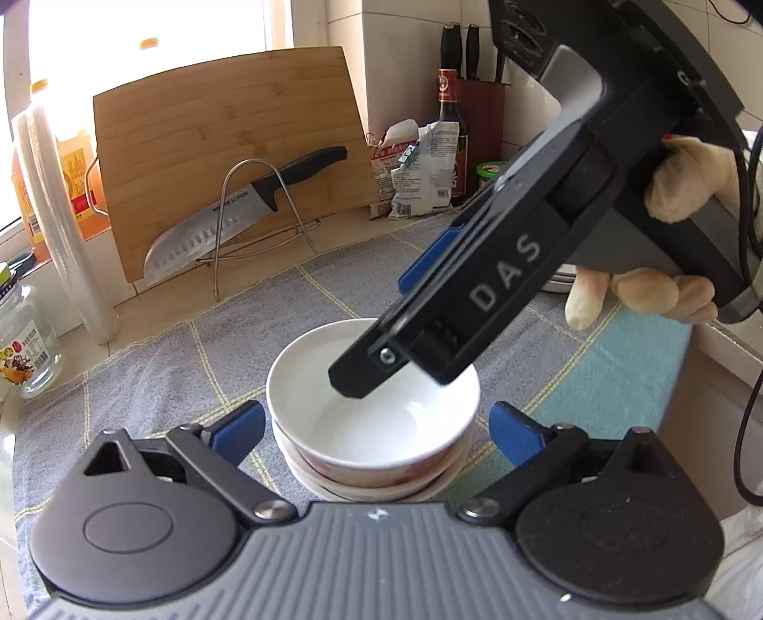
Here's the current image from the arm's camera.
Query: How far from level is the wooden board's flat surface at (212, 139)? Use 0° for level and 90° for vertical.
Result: 68 deg.
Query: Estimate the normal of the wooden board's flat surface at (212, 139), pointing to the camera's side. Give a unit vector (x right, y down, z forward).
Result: [0.50, 0.15, -0.85]
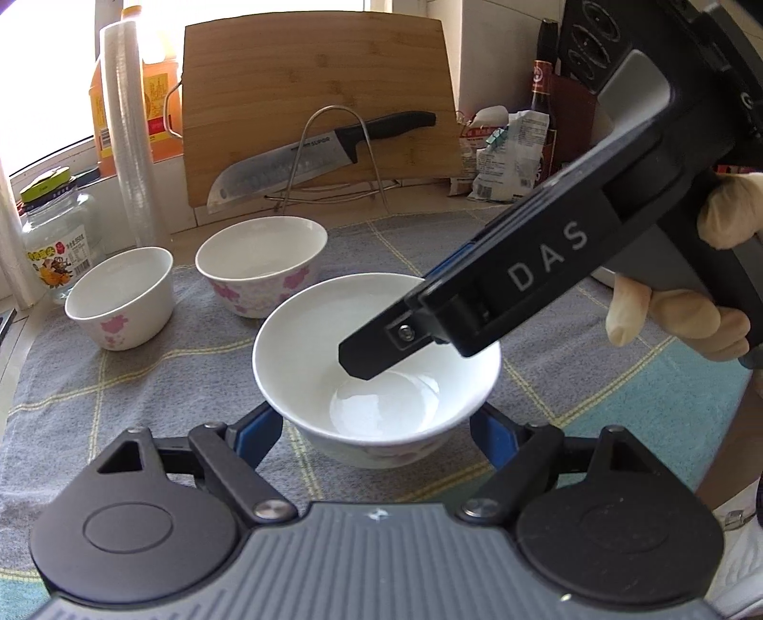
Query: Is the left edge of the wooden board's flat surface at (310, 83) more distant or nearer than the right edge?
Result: Nearer.
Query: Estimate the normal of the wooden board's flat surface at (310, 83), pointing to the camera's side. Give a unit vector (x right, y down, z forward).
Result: [0.33, 0.23, -0.92]
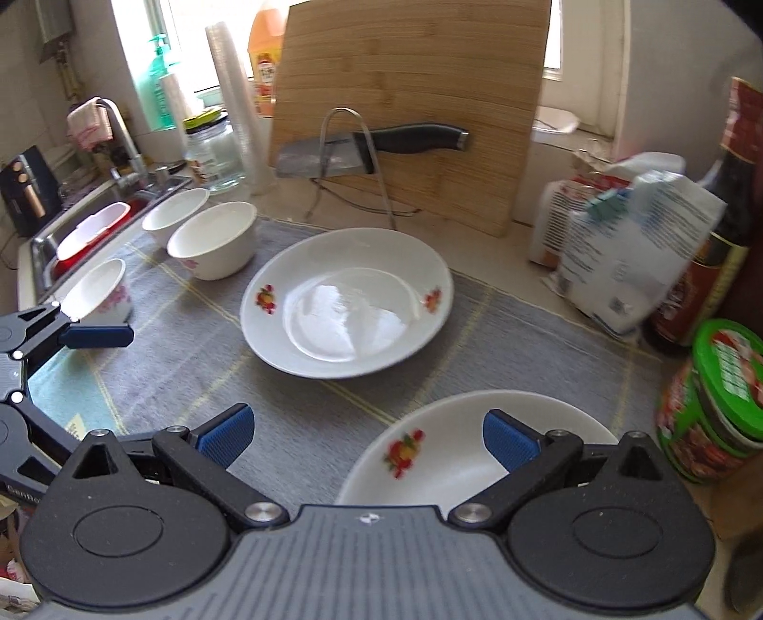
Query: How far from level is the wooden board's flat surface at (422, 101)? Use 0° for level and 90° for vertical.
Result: 68 deg.
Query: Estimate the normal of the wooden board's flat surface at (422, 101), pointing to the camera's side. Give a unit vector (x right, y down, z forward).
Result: [-0.64, 0.29, -0.71]
